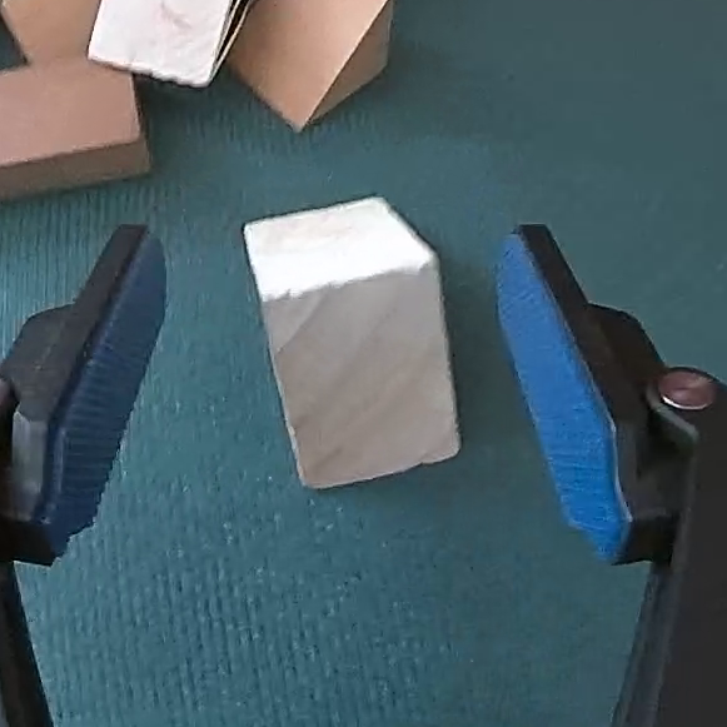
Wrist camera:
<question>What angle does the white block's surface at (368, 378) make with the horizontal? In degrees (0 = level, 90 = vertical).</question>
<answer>50°</answer>
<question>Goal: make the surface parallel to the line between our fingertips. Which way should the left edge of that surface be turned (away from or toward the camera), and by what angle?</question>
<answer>Turn it away from the camera by 7°</answer>
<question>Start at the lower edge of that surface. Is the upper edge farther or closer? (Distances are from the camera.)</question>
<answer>Closer</answer>
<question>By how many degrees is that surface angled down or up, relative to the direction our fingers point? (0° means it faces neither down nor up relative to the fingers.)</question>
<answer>Up by 8°</answer>
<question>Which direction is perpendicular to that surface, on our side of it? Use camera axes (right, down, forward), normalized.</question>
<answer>(0.16, 0.52, -0.84)</answer>
